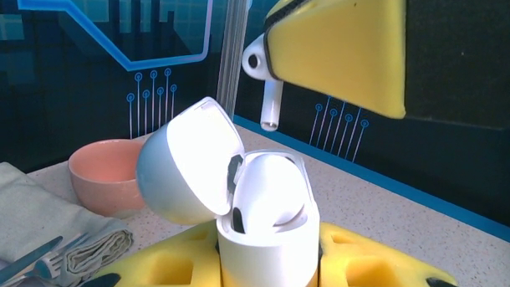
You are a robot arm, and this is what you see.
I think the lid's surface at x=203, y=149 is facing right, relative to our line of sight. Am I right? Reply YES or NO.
YES

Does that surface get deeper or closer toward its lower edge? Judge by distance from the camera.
Closer.

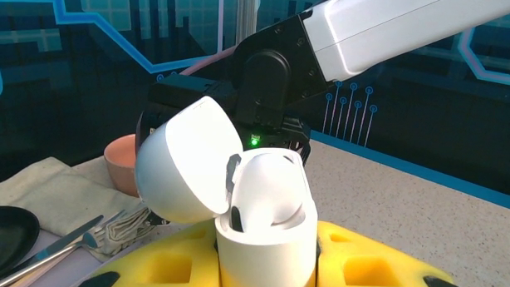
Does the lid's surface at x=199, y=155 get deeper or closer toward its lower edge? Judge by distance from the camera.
Closer.

